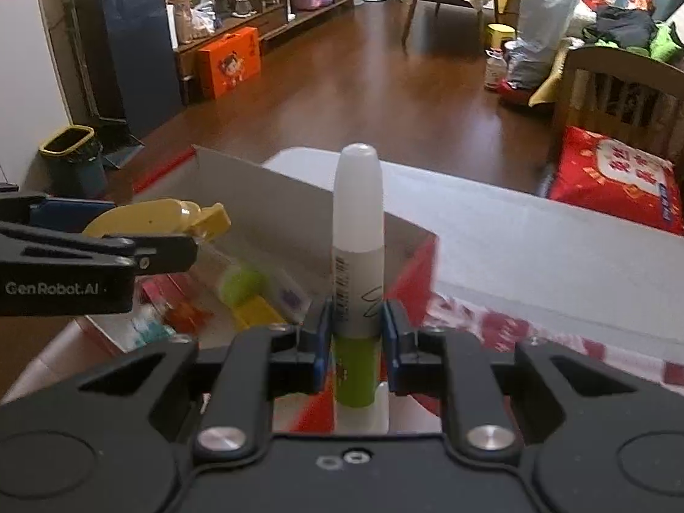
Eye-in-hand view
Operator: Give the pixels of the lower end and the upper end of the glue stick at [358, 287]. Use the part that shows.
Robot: [355, 429] and [361, 144]
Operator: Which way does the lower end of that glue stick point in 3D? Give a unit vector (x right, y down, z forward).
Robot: [-0.02, 0.99, 0.11]
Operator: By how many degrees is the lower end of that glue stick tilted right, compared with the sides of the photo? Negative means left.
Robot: -1
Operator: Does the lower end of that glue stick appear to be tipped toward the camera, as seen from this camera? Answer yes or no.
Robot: No
